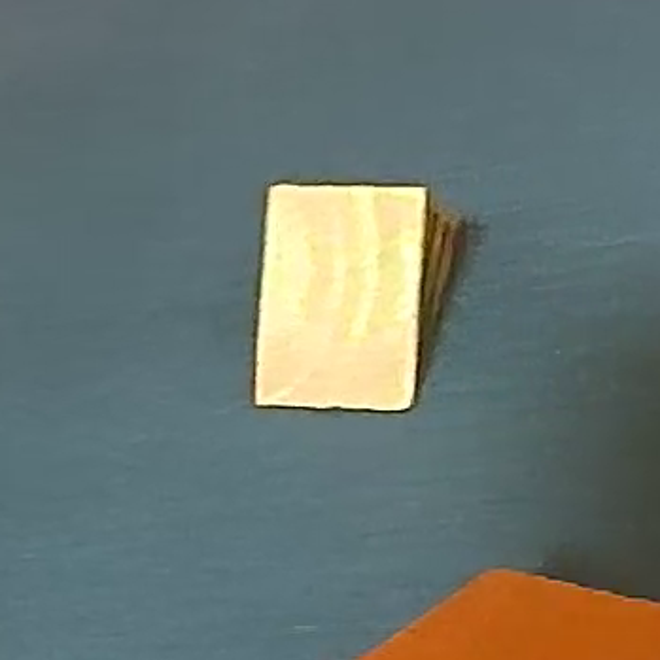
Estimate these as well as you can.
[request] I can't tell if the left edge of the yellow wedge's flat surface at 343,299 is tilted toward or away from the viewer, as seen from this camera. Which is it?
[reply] away
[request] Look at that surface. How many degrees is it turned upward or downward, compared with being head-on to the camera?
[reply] 6 degrees up
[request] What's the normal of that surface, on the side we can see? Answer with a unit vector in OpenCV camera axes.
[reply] [-0.23, -0.07, -0.97]
